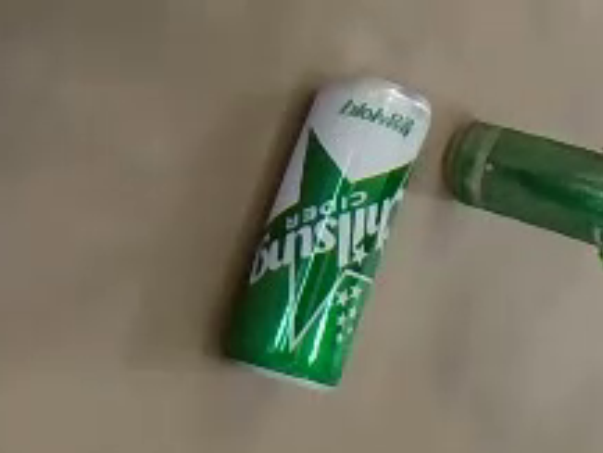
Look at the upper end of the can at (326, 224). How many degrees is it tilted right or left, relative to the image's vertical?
Right by 21 deg.
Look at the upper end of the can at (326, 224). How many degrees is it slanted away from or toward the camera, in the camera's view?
Away from the camera by 3 deg.
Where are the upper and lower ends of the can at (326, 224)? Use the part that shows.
(384, 80) and (275, 372)
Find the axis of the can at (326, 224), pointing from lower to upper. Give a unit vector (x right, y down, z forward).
x=0.32, y=-0.95, z=0.04
